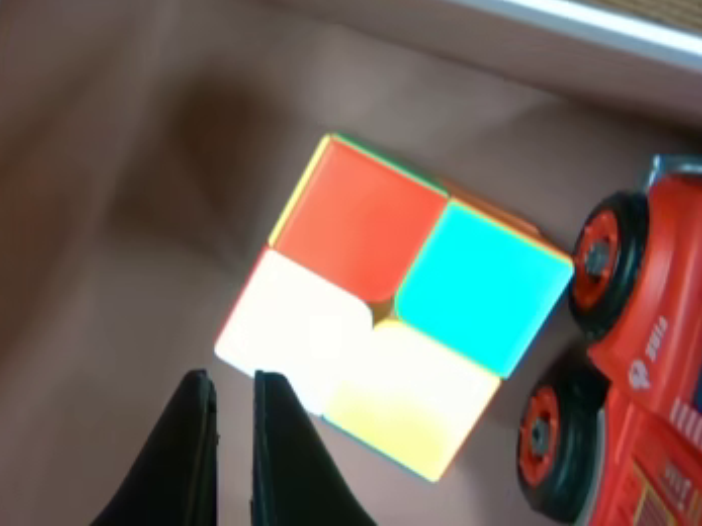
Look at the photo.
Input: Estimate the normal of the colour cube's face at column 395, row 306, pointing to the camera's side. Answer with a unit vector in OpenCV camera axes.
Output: (-0.01, 0.22, -0.98)
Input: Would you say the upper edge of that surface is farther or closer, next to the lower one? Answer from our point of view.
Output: closer
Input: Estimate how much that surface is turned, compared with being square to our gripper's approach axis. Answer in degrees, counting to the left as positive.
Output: 10
